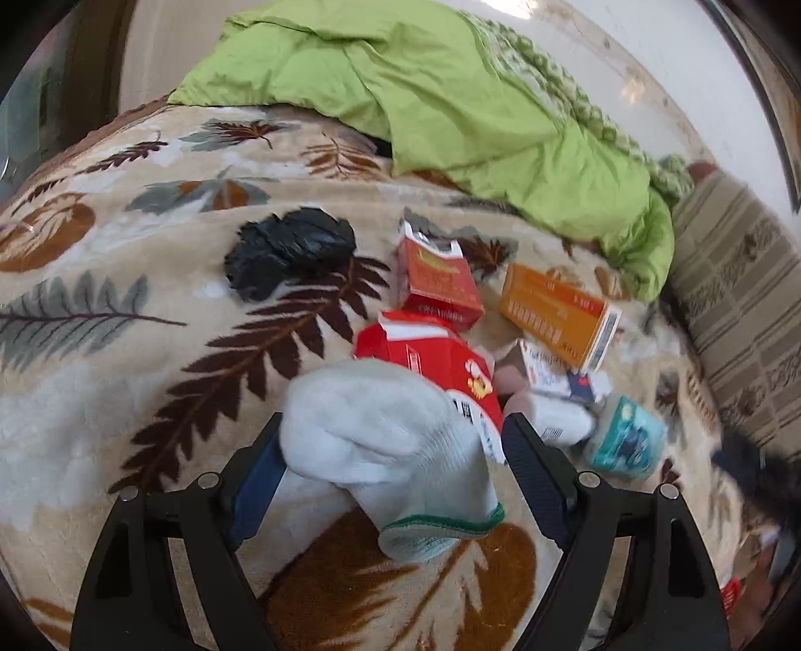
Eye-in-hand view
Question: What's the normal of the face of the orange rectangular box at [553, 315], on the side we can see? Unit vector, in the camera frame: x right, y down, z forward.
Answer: [-0.93, -0.13, -0.36]

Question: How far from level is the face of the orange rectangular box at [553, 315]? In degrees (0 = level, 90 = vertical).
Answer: 90 degrees

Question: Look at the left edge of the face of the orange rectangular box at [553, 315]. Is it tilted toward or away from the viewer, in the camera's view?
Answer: Away

